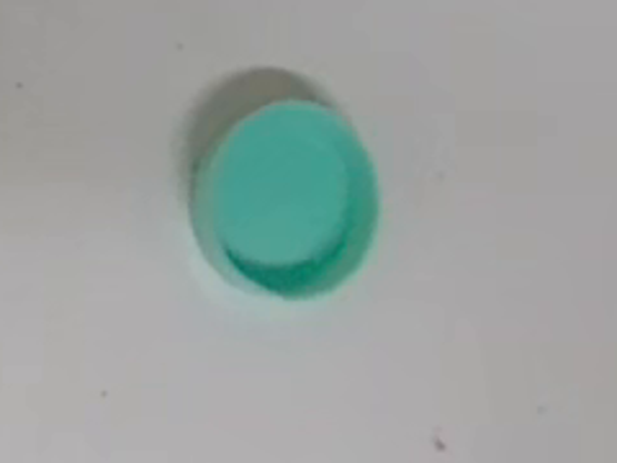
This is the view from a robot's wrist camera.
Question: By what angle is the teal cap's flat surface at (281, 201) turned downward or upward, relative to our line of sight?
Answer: 2° up

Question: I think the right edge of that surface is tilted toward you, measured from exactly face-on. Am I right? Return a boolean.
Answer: false

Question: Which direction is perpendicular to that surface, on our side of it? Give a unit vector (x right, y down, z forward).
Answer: x=0.36, y=-0.01, z=-0.93

